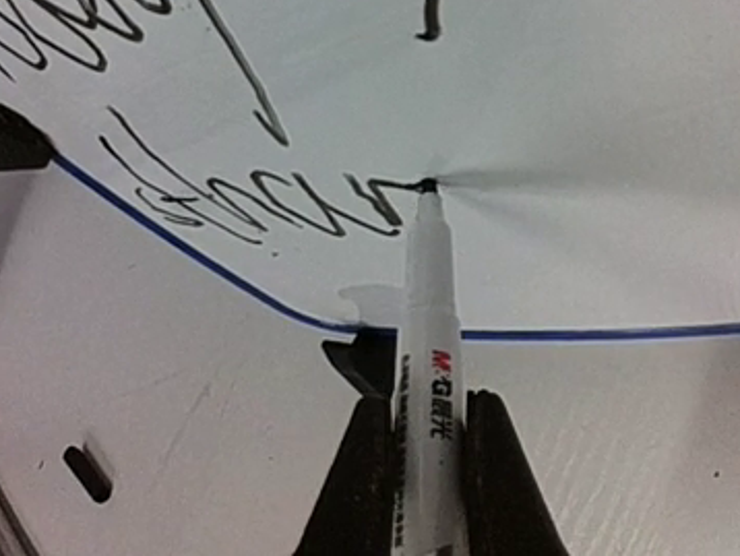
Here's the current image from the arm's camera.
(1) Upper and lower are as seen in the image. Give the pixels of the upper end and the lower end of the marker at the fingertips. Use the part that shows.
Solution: (430, 180) and (428, 555)
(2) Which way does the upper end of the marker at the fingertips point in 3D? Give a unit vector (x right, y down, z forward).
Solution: [0.07, -0.67, 0.74]
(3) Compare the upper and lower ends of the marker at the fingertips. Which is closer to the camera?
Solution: Lower
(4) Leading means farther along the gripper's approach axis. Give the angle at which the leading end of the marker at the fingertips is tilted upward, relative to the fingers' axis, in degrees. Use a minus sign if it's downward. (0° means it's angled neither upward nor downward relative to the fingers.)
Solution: -1
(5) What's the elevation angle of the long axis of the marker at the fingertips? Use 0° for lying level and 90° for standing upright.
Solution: 29 deg
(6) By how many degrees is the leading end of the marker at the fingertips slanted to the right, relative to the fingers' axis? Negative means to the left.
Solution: 0
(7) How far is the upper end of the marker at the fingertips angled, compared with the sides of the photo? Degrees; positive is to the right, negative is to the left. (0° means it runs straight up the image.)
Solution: 0
